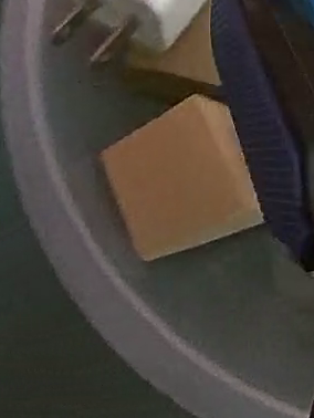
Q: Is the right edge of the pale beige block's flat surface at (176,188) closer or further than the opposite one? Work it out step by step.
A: Normal (right, down, forward): [-0.35, 0.04, -0.94]
Result: closer
